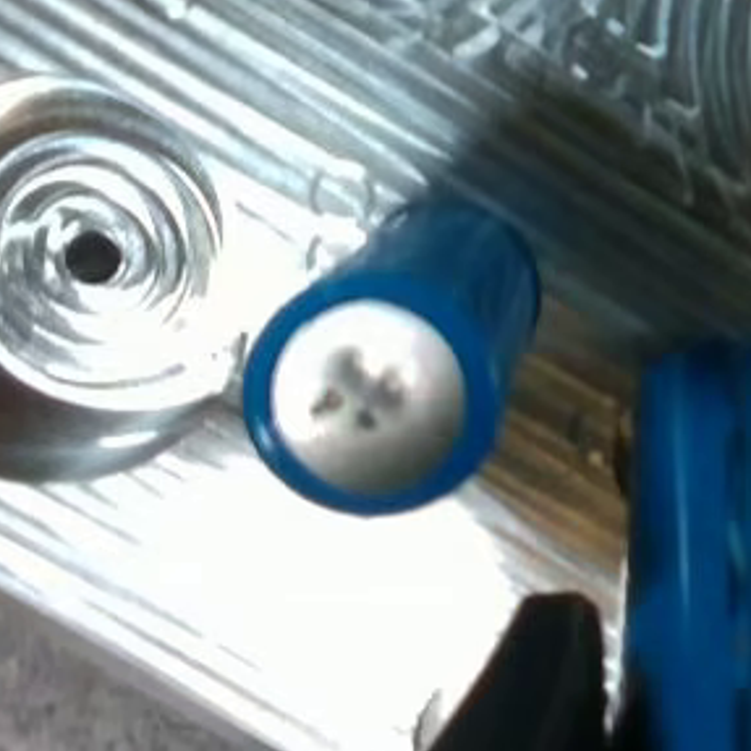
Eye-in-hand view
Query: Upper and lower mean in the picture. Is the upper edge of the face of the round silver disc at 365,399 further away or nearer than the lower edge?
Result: Nearer.
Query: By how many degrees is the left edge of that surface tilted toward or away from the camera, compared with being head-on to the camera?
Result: Away by 8 degrees.
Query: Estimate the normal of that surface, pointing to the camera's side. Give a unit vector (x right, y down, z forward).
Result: (-0.13, 0.19, -0.97)
